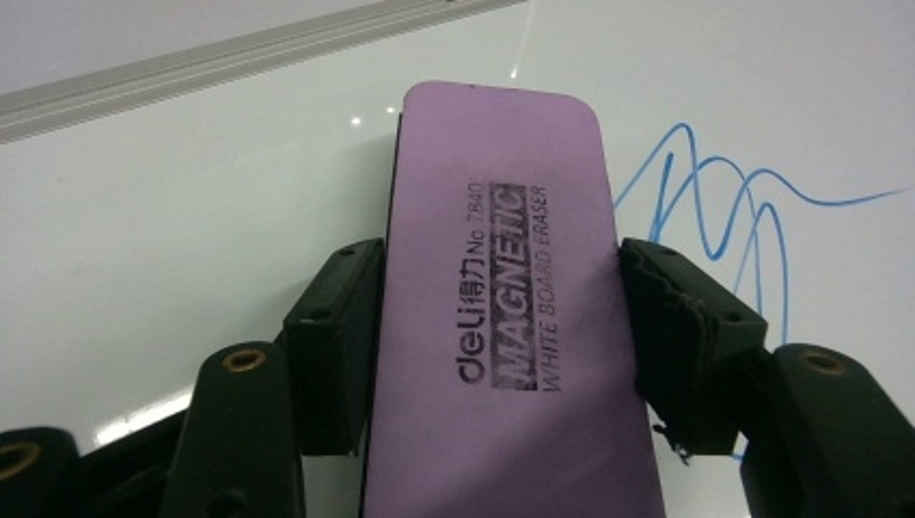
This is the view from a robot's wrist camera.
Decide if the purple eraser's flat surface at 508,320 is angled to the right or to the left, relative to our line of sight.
to the right
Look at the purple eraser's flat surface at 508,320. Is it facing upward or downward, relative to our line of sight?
upward
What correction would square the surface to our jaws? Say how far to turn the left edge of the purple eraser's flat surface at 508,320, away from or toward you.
turn it 5 degrees away from me
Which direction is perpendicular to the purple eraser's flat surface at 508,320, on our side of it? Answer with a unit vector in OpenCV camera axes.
[0.09, -0.43, -0.90]
